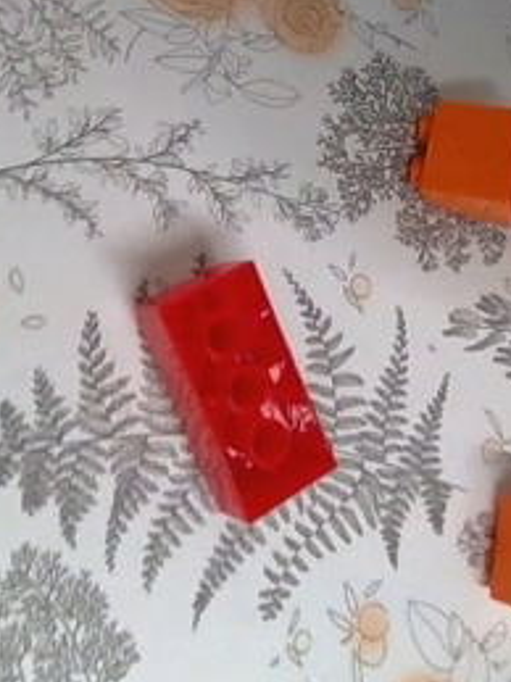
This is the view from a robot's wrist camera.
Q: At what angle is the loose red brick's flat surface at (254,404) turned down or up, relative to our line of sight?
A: 5 deg down
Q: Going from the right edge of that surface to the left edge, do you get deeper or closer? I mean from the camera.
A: closer
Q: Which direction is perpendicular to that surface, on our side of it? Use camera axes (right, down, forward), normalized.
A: (0.43, 0.03, -0.90)
